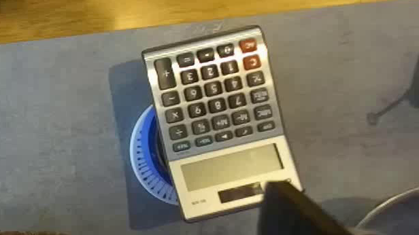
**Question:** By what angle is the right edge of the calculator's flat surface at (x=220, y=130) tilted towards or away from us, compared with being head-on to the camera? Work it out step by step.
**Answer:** Normal (right, down, forward): x=0.35, y=0.00, z=-0.94
Result: 22 degrees away

